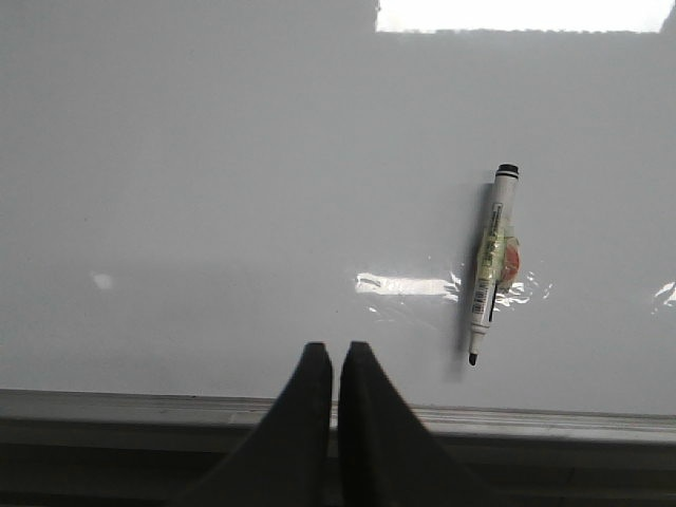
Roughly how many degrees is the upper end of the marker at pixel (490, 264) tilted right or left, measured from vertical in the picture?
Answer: Right by 9°
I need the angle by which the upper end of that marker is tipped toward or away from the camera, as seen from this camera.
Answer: Away by 7°
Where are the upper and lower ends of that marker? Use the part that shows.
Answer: (506, 163) and (474, 365)
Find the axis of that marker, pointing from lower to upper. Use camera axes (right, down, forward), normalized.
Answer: (0.20, -0.98, 0.09)
